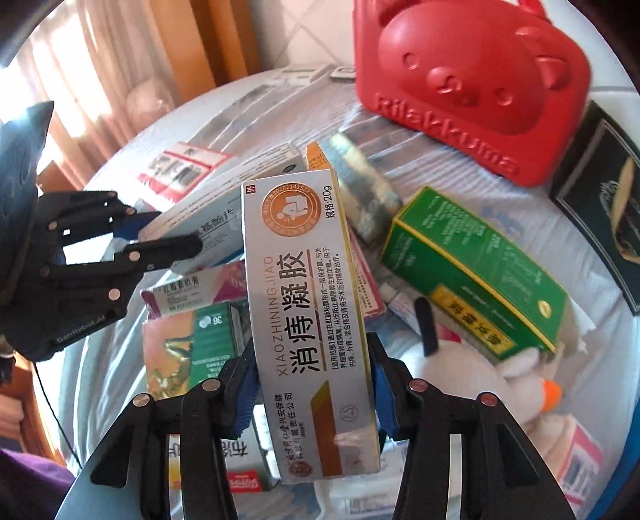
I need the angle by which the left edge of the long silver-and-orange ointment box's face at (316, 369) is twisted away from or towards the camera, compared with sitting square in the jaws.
towards the camera by 3°
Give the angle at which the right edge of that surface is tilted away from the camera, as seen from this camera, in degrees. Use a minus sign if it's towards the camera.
4
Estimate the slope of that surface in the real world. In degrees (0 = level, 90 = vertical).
14°
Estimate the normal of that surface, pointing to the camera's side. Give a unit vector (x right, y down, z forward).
x=0.08, y=-0.30, z=-0.95
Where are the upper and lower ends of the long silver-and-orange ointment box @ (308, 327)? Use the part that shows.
(290, 172) and (330, 480)
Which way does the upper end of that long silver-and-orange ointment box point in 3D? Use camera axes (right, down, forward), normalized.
x=-0.13, y=-0.95, z=0.26
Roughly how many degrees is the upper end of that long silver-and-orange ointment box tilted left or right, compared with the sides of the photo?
left by 7°
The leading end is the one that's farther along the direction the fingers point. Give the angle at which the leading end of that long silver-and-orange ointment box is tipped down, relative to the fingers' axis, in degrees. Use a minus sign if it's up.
-62
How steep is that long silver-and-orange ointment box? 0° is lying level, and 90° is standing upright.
14°
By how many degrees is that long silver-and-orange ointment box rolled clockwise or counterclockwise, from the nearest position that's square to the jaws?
counterclockwise by 9°
